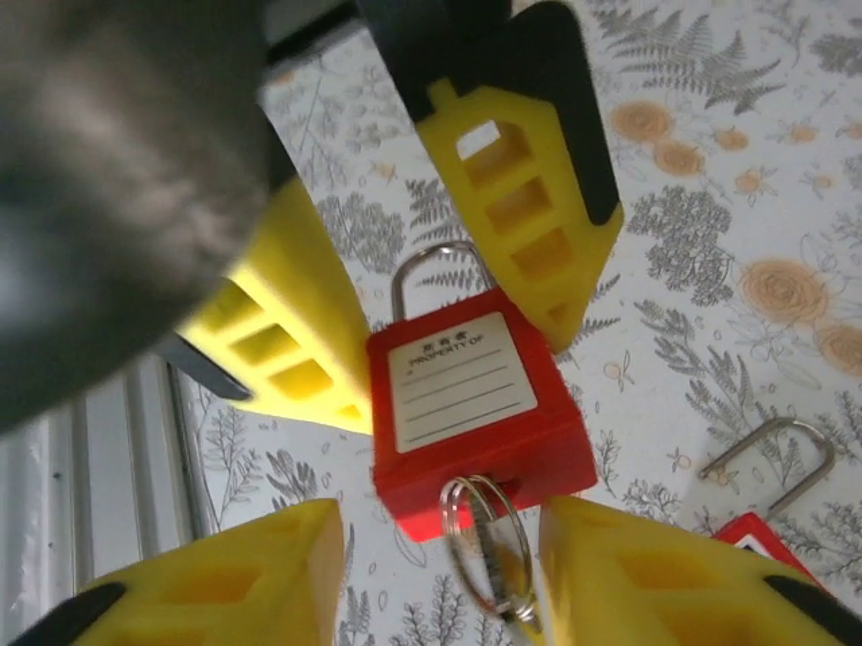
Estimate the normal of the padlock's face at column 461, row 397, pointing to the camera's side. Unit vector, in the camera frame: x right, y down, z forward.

(-0.34, -0.72, -0.60)

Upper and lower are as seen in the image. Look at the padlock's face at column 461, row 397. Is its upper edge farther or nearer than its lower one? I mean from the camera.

farther

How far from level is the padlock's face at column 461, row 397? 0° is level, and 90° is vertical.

23 degrees

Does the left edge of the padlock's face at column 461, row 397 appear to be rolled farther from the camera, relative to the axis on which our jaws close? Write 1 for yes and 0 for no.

1

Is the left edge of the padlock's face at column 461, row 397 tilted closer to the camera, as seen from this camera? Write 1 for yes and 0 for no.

0

